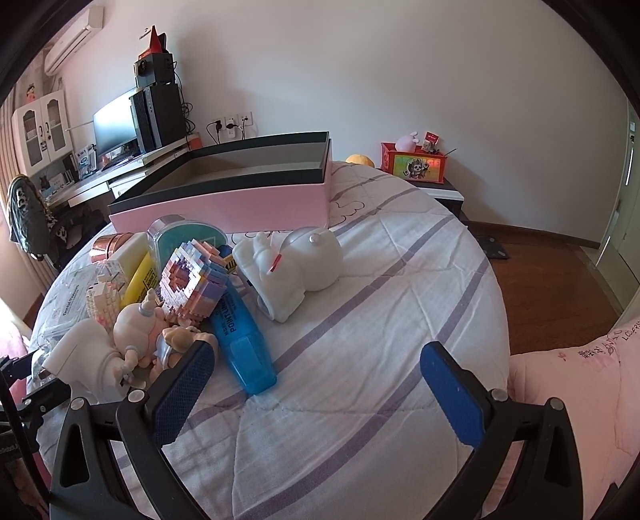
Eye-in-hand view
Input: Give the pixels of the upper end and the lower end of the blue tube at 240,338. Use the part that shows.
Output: 221,283 and 263,391
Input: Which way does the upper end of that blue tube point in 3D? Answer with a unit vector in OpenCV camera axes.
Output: [-0.49, -0.50, 0.72]
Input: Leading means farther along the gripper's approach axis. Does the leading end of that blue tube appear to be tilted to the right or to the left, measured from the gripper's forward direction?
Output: left
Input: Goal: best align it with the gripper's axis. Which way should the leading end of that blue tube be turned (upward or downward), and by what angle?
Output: turn it down by 23°
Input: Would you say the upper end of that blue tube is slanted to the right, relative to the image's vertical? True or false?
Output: false
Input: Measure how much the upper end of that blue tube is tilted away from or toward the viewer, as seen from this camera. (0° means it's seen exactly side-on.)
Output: away by 43°
